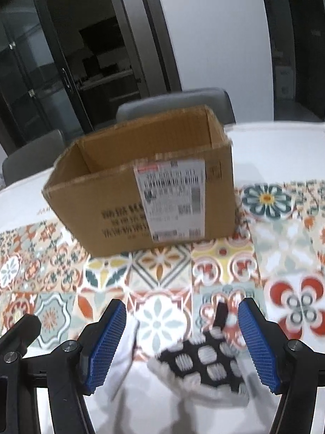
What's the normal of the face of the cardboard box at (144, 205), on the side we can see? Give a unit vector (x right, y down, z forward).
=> [0.00, 0.72, -0.70]
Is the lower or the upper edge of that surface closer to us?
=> Upper
